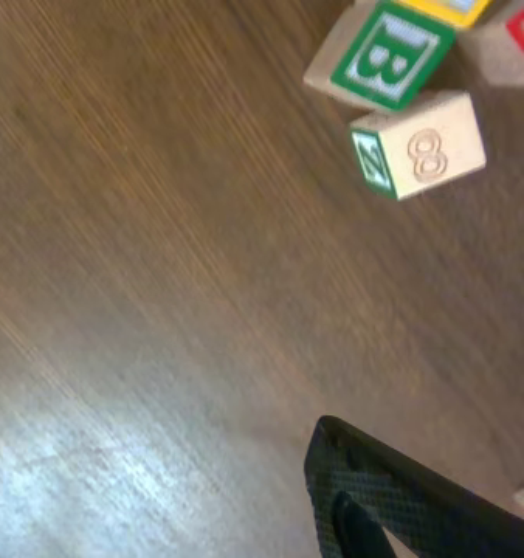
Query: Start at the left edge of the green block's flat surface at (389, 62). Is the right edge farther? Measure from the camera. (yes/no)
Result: yes
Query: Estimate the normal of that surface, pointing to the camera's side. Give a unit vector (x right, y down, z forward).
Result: x=0.20, y=0.38, z=-0.90
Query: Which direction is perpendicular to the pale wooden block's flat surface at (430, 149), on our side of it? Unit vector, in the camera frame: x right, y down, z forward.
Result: x=0.22, y=0.38, z=-0.90
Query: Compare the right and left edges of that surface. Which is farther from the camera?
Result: the right edge
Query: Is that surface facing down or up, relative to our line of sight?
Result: down
